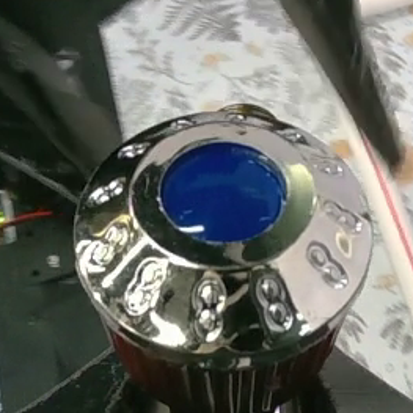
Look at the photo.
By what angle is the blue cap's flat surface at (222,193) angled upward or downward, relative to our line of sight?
Upward by 45 degrees.

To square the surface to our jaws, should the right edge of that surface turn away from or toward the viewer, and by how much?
Turn it away from the viewer by 7 degrees.

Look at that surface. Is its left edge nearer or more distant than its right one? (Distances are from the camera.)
More distant.

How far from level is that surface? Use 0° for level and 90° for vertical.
17 degrees.

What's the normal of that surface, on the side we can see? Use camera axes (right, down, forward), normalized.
[-0.16, -0.69, -0.71]

